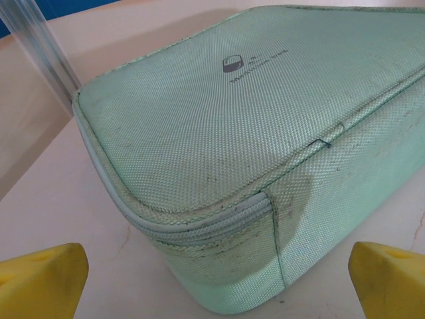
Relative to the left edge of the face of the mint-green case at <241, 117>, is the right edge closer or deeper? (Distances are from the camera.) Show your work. Normal (right, down, forward): x=-0.21, y=-0.73, z=-0.65
Result: Closer.
